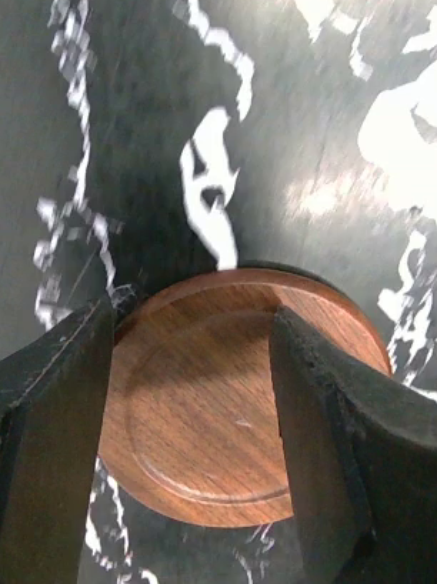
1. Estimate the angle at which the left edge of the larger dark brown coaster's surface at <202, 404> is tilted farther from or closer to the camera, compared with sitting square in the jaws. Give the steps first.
Normal (right, down, forward): x=0.08, y=0.44, z=-0.90
Line between the fingertips: x=1.00, y=0.00, z=0.03
Result: closer to the camera by 3°
